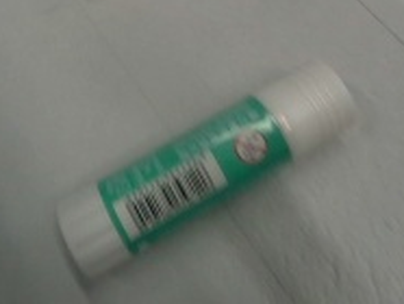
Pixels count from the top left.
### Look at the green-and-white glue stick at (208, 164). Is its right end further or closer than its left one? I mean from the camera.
Further

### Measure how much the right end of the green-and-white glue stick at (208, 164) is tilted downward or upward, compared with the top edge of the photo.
Up by 30°

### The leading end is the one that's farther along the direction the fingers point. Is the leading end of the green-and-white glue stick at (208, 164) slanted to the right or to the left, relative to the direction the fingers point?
Right

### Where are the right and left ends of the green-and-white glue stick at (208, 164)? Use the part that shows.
(344, 84) and (67, 246)

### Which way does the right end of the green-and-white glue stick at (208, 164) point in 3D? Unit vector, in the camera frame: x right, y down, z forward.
x=0.86, y=-0.49, z=0.13

